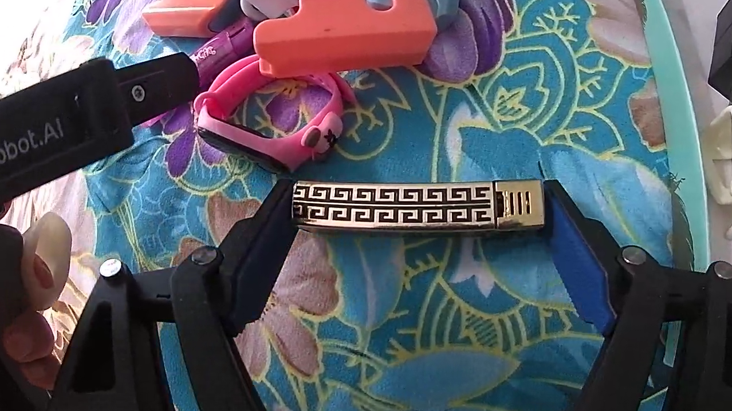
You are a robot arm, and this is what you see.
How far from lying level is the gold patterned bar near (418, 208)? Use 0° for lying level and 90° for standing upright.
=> 2 degrees
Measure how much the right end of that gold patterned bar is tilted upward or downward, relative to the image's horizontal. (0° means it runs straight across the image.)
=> 0 degrees
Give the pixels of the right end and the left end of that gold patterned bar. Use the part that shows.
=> (543, 202) and (292, 204)
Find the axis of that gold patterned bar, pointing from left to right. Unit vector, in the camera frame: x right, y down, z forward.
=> [0.98, 0.02, -0.19]
